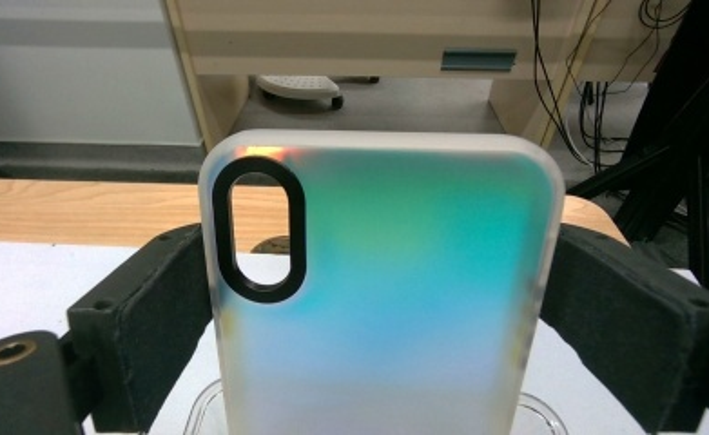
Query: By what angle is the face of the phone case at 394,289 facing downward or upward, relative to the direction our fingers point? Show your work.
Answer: Normal (right, down, forward): [-0.02, 0.41, -0.91]
Fingers: [-0.04, -0.31, 0.95]
Result: 6° down
